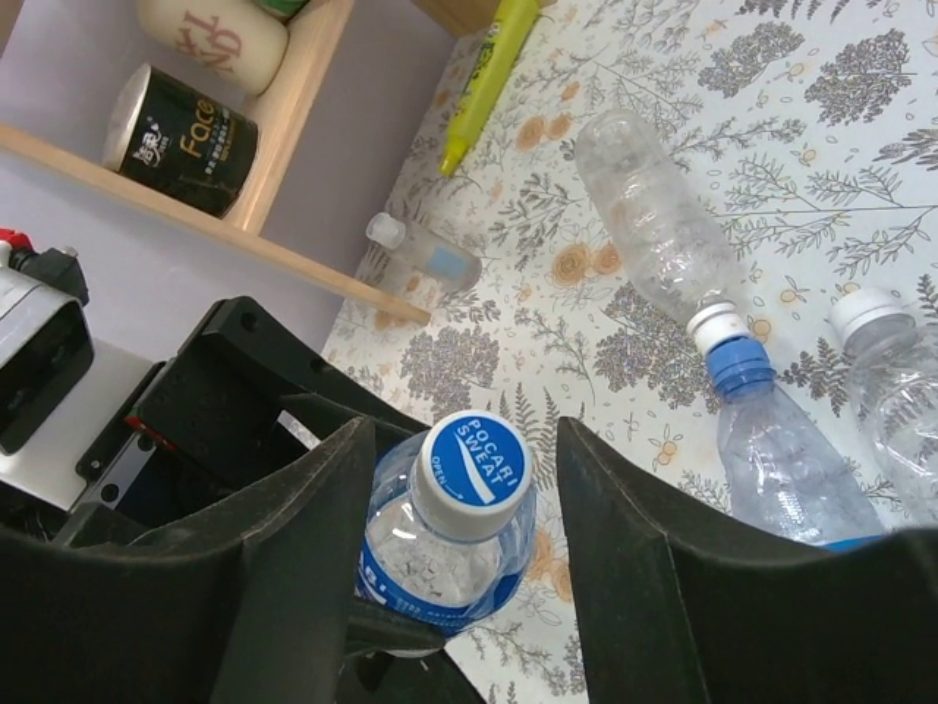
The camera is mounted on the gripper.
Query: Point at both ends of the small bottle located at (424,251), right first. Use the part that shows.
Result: (477,279) and (369,222)
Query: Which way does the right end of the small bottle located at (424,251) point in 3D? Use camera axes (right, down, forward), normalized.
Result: x=0.78, y=0.35, z=0.51
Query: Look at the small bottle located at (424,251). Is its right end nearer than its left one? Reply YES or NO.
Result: NO
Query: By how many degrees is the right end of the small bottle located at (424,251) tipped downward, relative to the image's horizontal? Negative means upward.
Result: 28
